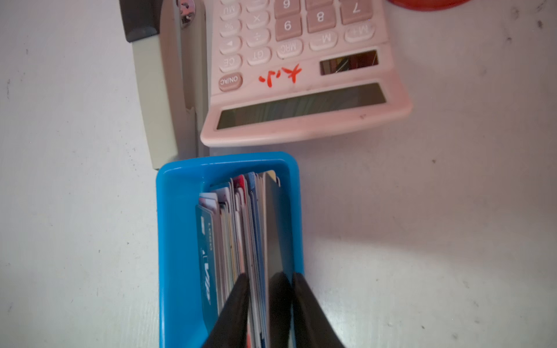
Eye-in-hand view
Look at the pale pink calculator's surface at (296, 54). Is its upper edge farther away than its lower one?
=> yes
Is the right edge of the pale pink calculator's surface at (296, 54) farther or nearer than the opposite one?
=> nearer
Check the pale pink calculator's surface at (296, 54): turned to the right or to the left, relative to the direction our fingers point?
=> left
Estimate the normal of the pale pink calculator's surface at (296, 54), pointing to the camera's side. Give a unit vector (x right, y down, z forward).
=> x=-0.19, y=-0.19, z=-0.96
